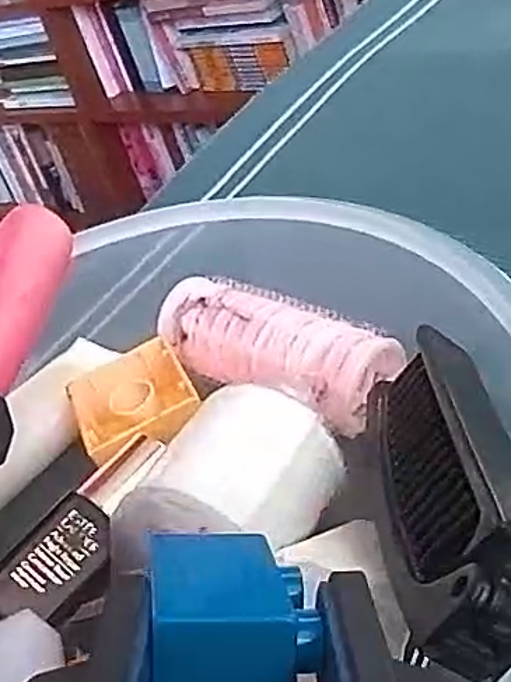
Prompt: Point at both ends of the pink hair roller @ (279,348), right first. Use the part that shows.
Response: (399,389) and (160,308)

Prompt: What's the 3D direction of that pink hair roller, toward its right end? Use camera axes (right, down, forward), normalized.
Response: (0.74, 0.25, -0.62)

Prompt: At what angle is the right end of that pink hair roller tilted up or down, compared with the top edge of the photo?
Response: Down by 19 degrees.

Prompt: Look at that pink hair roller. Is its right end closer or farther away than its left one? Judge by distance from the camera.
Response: Closer.

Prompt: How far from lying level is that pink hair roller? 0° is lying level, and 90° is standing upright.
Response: 2 degrees.

